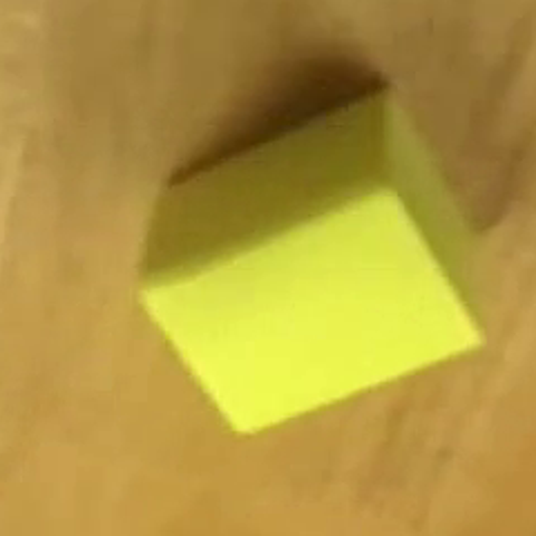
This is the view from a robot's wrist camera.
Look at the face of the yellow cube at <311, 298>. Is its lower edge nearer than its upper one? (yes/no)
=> No
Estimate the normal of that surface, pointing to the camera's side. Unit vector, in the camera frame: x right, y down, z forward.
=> [-0.01, 0.61, -0.79]
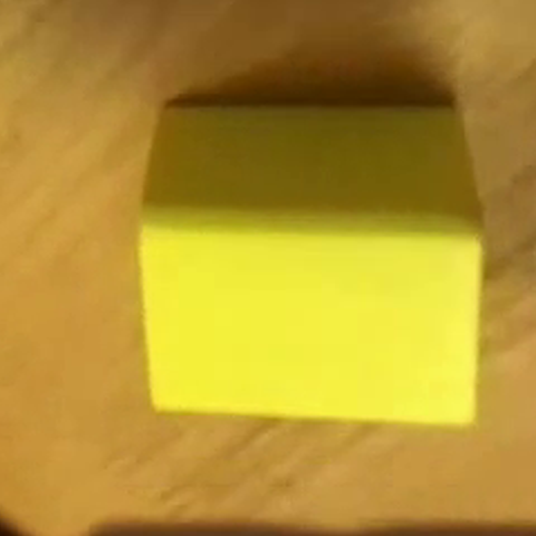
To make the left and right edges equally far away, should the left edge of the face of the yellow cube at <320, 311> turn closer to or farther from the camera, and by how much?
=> Turn it closer to the camera by 2°
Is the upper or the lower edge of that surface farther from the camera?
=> Lower
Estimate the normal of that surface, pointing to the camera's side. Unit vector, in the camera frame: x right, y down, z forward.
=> [-0.05, 0.63, -0.77]
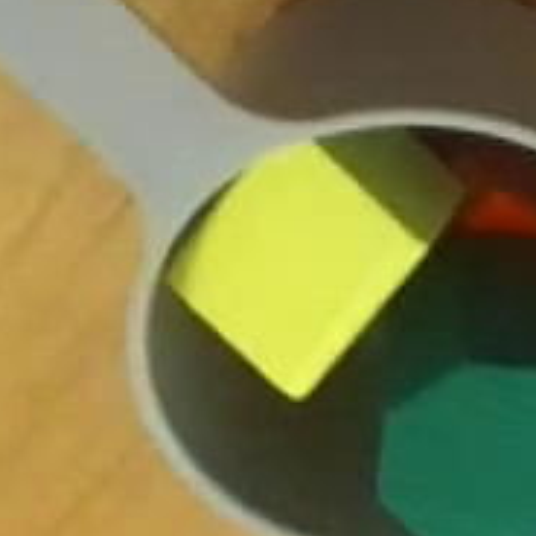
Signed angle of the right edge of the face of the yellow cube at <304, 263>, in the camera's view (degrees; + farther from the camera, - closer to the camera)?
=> -12
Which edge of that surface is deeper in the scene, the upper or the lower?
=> Lower
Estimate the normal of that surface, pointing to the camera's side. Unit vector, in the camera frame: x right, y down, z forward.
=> [-0.20, 0.38, -0.90]
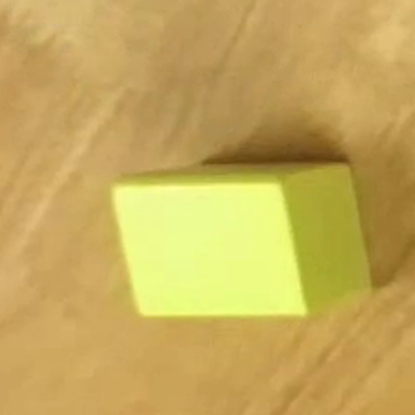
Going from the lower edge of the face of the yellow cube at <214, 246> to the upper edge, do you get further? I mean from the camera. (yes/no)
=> No
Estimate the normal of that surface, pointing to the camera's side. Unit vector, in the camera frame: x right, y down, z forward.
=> [-0.50, 0.28, -0.82]
